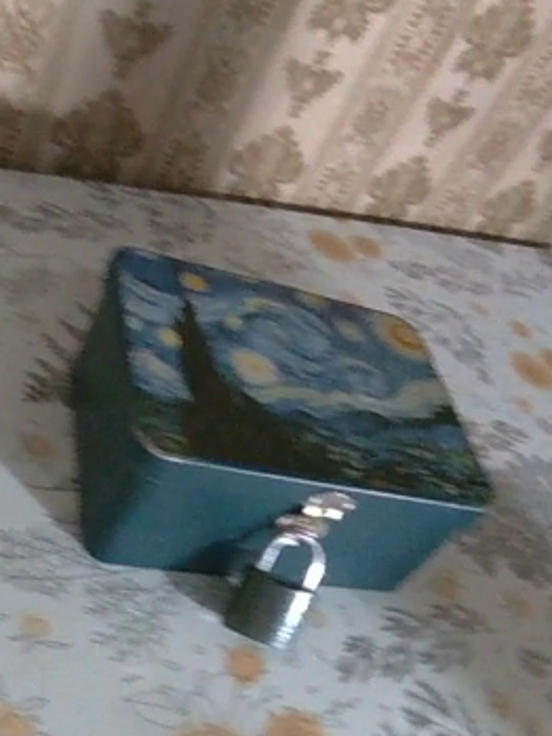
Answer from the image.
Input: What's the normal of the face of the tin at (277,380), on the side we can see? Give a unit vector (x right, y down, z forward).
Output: x=0.46, y=-0.69, z=-0.56
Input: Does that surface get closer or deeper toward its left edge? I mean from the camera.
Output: Closer
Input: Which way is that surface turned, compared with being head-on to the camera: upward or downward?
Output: Up
